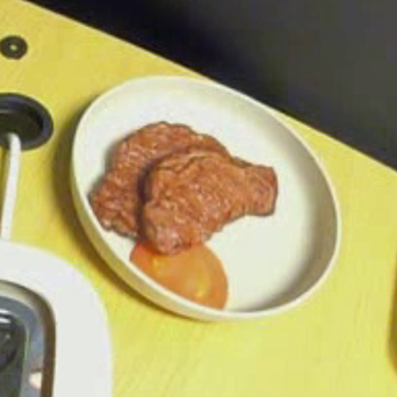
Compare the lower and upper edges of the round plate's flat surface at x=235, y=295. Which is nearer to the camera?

the lower edge

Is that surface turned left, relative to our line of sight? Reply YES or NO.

NO

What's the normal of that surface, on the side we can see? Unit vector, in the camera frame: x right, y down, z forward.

[0.47, -0.48, -0.74]

